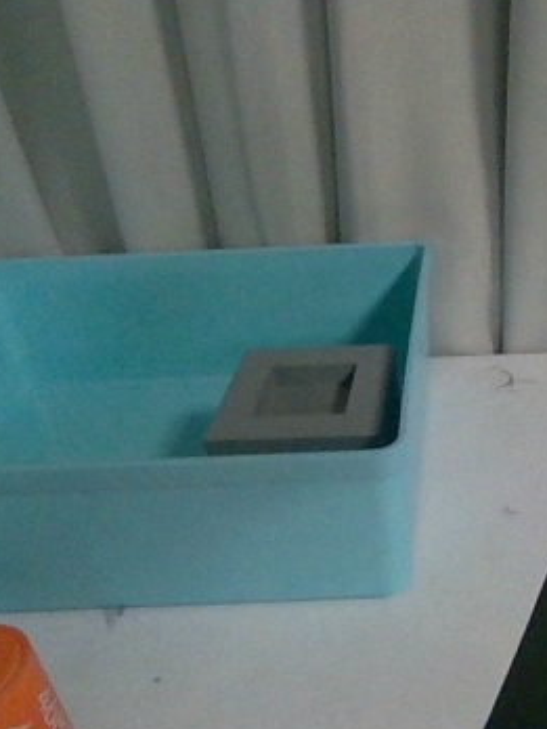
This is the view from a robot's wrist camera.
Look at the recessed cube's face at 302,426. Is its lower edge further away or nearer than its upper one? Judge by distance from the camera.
Nearer

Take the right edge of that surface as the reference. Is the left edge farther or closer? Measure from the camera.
Farther

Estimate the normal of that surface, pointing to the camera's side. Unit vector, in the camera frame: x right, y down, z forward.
(-0.18, -0.81, -0.56)

